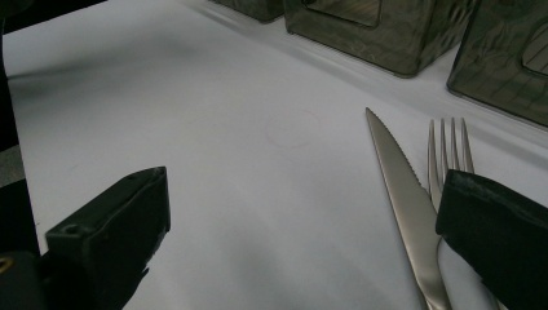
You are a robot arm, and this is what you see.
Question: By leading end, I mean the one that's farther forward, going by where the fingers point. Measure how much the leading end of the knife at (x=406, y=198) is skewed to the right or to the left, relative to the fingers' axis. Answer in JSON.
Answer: {"direction": "none", "degrees": 0}

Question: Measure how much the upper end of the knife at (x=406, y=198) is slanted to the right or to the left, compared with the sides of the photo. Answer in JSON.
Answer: {"direction": "left", "degrees": 19}

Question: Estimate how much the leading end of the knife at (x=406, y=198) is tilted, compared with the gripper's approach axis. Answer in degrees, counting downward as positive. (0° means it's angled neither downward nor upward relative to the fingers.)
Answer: -33

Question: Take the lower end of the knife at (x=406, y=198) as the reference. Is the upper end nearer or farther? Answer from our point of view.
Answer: Farther

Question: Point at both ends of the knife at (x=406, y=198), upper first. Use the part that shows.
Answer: (x=373, y=106) and (x=445, y=309)

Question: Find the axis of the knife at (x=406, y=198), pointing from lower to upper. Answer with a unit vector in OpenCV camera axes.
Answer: [0.00, -0.76, 0.64]

